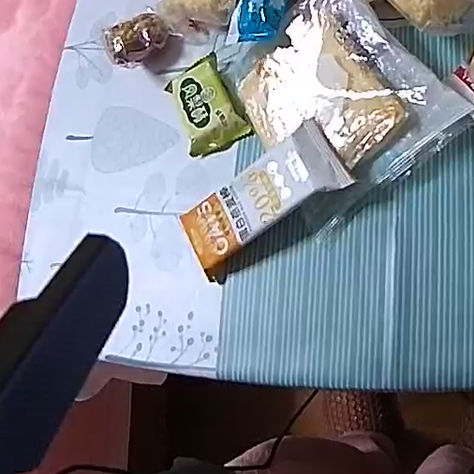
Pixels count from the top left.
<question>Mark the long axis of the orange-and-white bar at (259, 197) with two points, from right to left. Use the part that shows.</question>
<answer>(330, 143) and (188, 250)</answer>
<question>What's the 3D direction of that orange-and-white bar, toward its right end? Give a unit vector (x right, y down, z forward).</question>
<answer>[0.71, -0.53, -0.46]</answer>
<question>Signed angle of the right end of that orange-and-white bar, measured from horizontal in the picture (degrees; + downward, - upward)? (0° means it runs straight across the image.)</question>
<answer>-37</answer>
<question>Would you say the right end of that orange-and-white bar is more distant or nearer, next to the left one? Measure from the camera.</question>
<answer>Nearer</answer>
